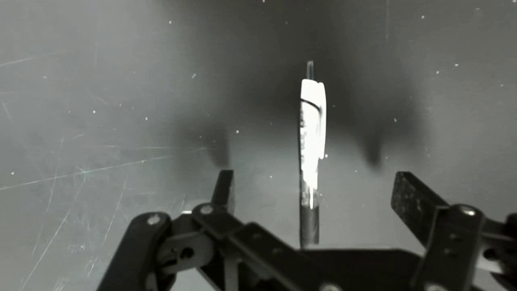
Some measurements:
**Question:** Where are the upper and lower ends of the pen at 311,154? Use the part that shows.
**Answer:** 314,60 and 308,248

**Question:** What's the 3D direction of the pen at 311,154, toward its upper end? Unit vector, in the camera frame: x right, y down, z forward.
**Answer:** x=-0.03, y=-0.95, z=-0.31

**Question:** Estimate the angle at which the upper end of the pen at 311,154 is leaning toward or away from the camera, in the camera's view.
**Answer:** 21 degrees toward.

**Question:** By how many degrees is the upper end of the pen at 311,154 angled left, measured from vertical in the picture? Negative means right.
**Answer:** -2

